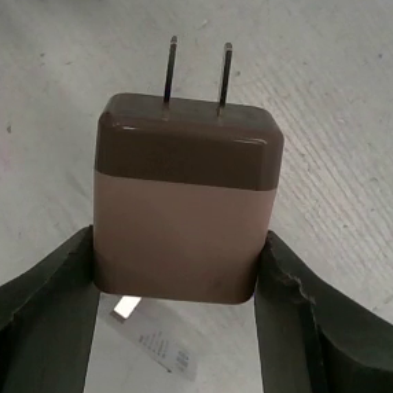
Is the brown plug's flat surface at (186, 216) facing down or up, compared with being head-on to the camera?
Down
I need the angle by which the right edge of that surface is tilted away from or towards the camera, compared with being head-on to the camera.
0 deg
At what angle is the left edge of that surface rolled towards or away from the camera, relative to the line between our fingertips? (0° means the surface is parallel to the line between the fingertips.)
1 deg towards
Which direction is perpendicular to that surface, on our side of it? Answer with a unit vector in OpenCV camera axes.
[0.01, 0.42, -0.91]
